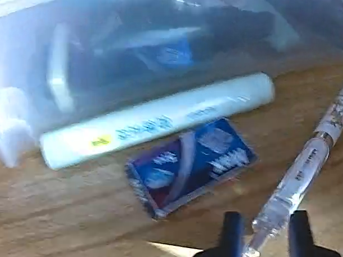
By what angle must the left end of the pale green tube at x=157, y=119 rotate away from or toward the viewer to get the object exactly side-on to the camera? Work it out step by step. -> Ends: left x=43, y=157; right x=273, y=84
Axis, right to left (right, down, forward): (-0.94, 0.30, -0.19)
Result: turn it away from the viewer by 11°
